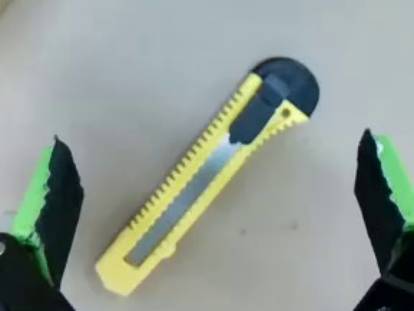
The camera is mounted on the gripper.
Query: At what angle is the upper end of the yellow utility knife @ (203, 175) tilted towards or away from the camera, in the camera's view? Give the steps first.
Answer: Ends: upper (298, 61); lower (104, 285)
Axis, lower to upper (right, down, forward): [0.65, -0.76, -0.04]
Result: 5 deg towards
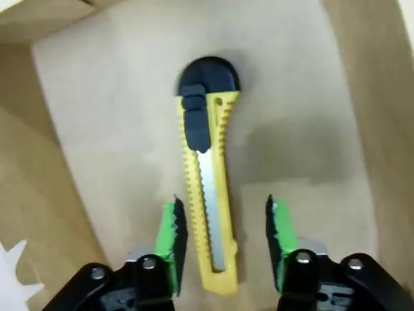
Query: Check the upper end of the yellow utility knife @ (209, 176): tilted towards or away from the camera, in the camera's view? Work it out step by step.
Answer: Ends: upper (200, 57); lower (219, 294)
Axis, lower to upper (right, down, forward): [-0.07, -0.96, -0.27]
Result: towards
